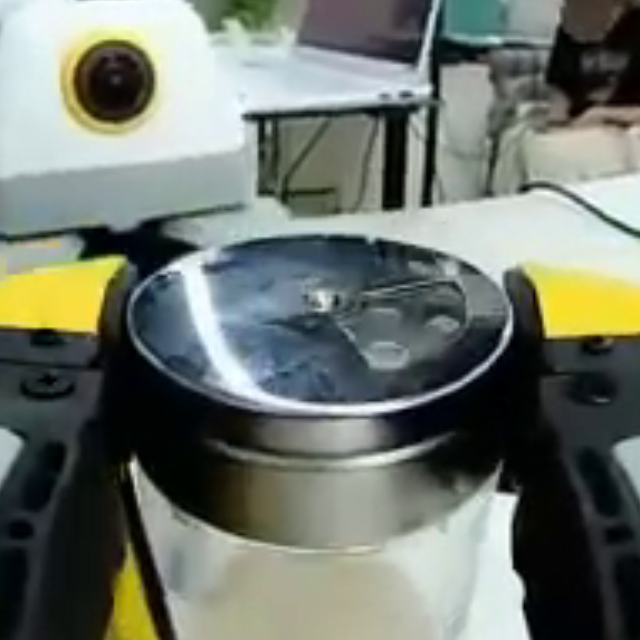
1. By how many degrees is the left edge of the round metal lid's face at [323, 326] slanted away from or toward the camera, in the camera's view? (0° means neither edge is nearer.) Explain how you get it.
Normal (right, down, forward): (0.01, -0.83, -0.56)
Result: 1° toward the camera
